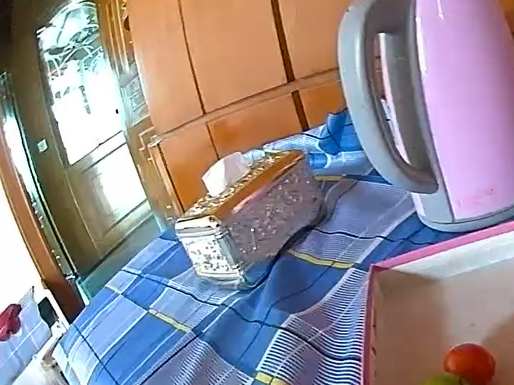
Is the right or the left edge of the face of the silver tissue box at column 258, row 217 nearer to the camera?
Left
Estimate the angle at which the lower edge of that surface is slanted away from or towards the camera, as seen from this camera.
Towards by 4 degrees
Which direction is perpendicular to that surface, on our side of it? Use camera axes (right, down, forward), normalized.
[0.57, -0.08, -0.82]
